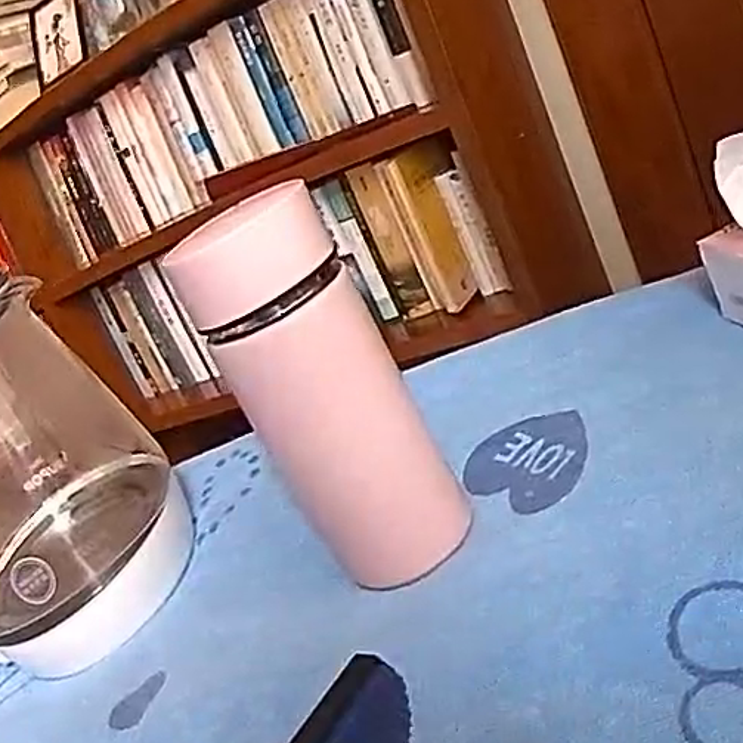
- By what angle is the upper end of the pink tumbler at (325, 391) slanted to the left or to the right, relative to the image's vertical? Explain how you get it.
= Ends: upper (233, 206); lower (428, 570)
Result: Left by 28 degrees
